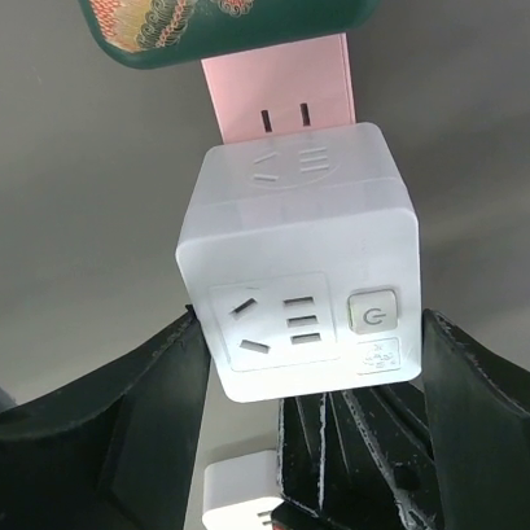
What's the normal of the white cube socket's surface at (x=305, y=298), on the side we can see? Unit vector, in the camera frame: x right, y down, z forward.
x=-0.05, y=0.52, z=-0.85

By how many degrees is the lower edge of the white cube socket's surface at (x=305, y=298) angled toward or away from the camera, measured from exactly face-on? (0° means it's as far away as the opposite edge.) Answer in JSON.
{"direction": "away", "degrees": 35}

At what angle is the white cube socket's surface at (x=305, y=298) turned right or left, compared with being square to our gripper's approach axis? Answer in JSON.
{"direction": "right", "degrees": 3}

